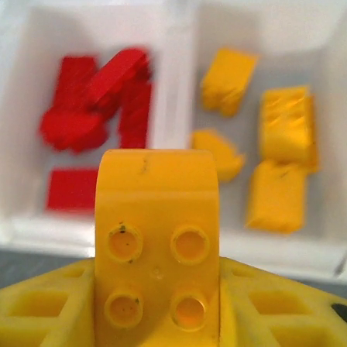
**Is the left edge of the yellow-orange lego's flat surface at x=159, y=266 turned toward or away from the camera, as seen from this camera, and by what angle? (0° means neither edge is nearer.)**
0°

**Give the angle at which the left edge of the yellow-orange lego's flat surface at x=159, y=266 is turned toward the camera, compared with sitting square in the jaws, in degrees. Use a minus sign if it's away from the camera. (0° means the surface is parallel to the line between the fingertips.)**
0

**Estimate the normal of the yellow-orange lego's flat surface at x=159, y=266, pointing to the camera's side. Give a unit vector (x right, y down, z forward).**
(0.05, 0.02, -1.00)

